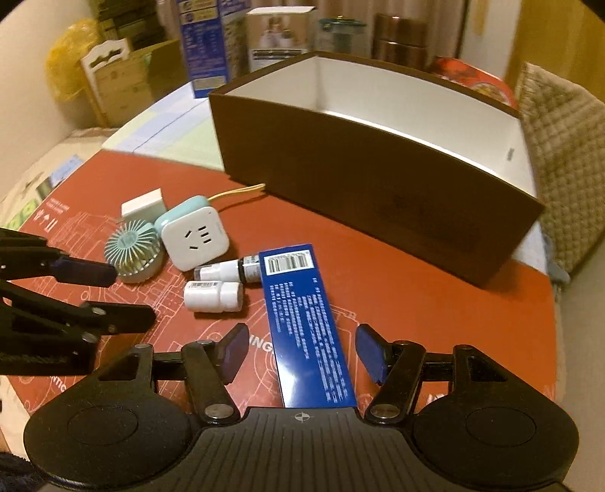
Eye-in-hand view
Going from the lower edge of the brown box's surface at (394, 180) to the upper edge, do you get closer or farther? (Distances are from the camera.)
Closer
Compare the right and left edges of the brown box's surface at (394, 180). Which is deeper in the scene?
The left edge
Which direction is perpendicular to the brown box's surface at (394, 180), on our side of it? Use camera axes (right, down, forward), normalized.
x=-0.52, y=0.68, z=-0.51
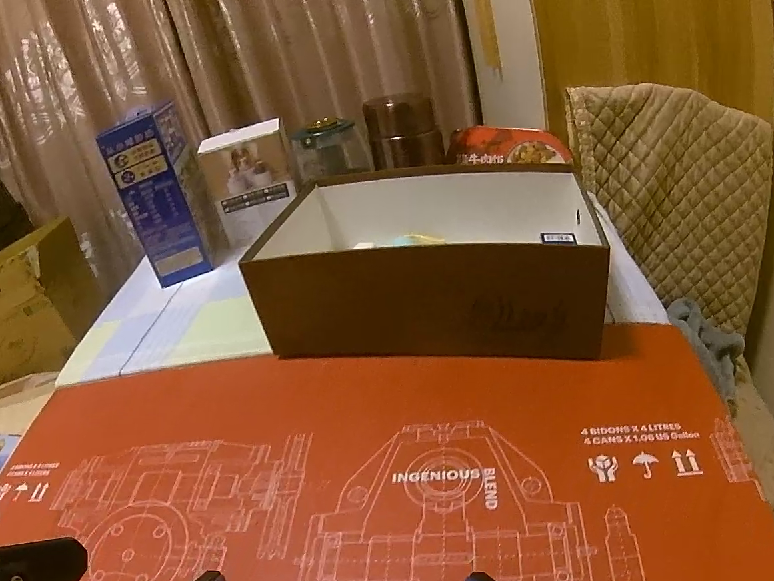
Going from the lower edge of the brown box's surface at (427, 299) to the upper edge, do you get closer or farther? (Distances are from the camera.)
Closer
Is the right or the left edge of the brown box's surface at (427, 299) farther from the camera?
The left edge
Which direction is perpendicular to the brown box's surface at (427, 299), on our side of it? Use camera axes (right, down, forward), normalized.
x=-0.19, y=0.53, z=-0.82
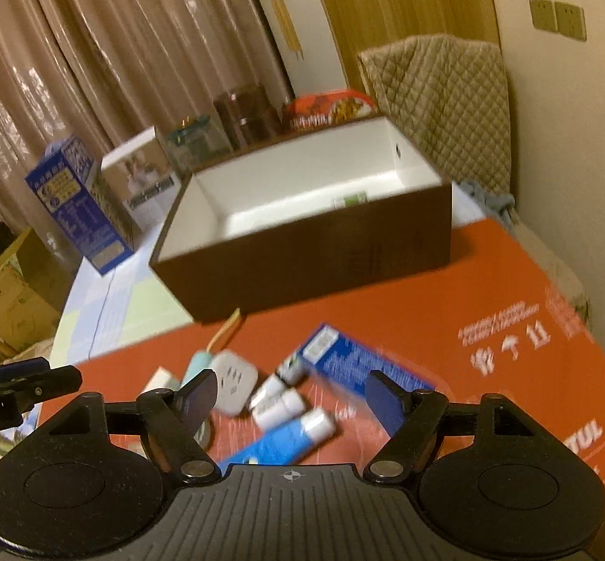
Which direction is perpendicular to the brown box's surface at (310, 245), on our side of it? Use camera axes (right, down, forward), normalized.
x=0.06, y=0.73, z=-0.68
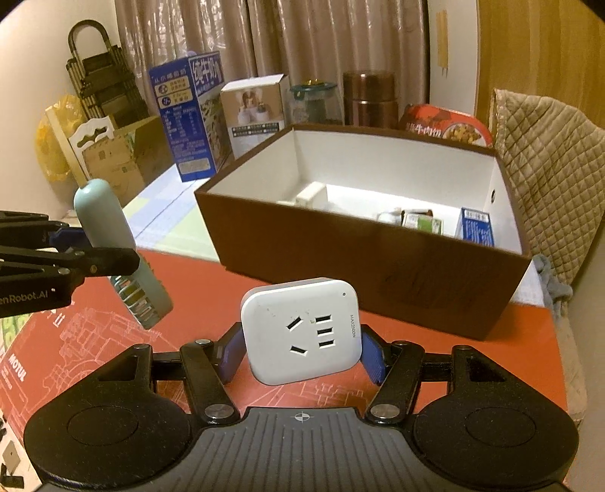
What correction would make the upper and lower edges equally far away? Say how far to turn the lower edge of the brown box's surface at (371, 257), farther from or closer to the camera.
Turn it 43 degrees closer to the camera
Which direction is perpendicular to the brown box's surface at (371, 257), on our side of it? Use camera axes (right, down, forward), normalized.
x=-0.43, y=0.63, z=-0.64
